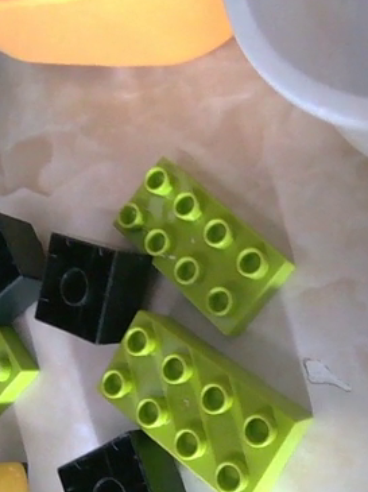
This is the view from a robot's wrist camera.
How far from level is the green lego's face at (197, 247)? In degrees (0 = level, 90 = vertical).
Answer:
2 degrees.
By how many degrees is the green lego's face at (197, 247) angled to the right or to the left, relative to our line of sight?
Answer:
27 degrees left.
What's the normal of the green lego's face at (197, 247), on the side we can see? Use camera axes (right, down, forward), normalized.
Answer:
(-0.46, -0.25, -0.85)
